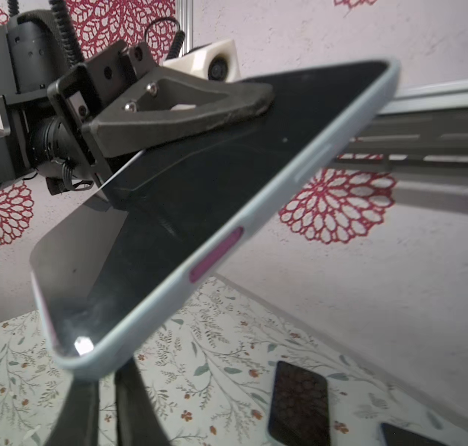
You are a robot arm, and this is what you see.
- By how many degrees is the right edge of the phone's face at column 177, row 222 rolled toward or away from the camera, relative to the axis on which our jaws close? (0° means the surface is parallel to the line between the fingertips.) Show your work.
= Normal (right, down, forward): (-0.20, -0.71, -0.67)
Line between the fingertips: (0.89, -0.01, 0.46)
Result: Toward by 29°
